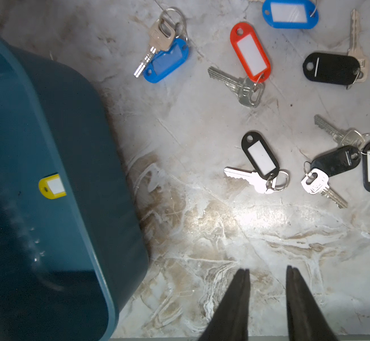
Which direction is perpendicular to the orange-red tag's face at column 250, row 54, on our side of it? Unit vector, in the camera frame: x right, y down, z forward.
(-0.43, 0.19, -0.88)

